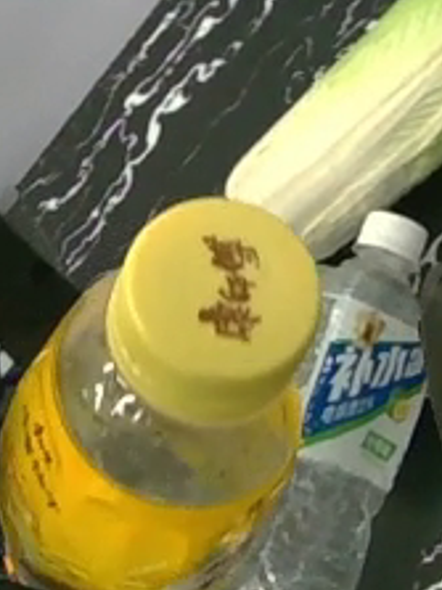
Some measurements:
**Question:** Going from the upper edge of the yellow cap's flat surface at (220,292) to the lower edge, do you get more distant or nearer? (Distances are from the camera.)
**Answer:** Nearer

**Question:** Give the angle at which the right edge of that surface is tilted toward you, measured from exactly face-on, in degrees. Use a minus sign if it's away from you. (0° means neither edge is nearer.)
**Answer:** -7

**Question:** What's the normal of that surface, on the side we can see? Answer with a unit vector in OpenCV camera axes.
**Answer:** (0.12, -0.33, -0.94)

